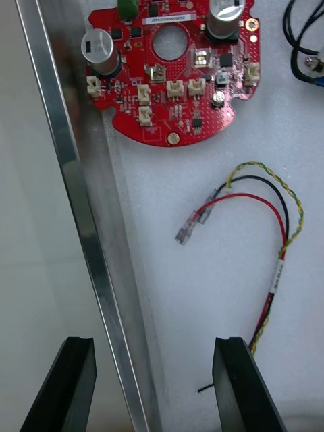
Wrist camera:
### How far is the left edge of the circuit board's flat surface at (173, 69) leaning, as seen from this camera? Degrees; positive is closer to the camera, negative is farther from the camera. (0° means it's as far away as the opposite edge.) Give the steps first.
Normal (right, down, forward): [-0.07, 0.10, -0.99]
Result: -2

